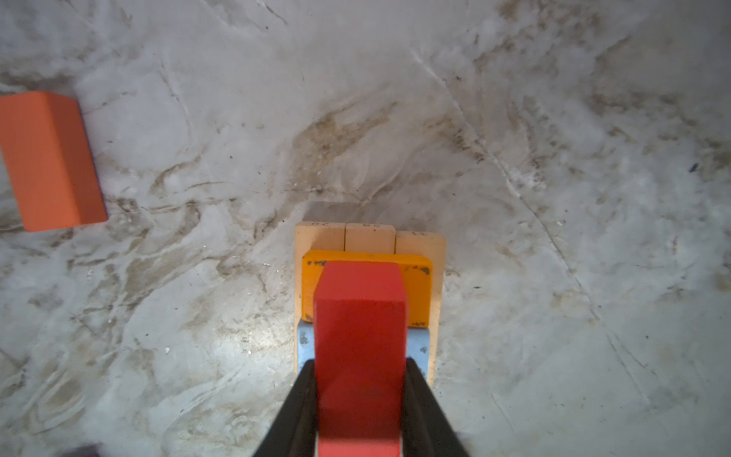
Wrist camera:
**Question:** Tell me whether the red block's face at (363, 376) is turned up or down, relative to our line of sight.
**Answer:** Down.

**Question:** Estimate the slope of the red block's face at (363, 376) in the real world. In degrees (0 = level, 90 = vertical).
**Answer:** 2 deg.

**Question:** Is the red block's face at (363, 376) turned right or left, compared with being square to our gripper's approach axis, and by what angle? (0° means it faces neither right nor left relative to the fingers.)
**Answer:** 0 deg.

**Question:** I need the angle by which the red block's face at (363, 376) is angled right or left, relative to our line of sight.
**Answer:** 1 deg right.

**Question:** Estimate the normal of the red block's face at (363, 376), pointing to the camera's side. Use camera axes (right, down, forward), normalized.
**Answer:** x=0.03, y=0.18, z=-0.98

